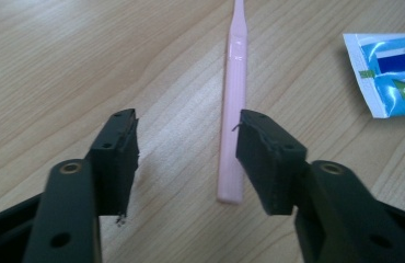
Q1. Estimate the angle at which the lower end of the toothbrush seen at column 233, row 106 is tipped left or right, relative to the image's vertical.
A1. Left by 4 deg.

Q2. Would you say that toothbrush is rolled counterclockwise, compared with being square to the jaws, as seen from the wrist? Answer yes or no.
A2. No.

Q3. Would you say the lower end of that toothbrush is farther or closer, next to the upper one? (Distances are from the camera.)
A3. Closer.

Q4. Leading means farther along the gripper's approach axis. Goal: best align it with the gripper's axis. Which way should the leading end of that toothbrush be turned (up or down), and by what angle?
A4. Turn it down by 55 deg.

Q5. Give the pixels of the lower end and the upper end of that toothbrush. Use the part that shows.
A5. column 225, row 202 and column 240, row 0

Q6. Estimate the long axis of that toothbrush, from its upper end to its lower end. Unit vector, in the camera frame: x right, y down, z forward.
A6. (-0.11, 0.94, -0.31)

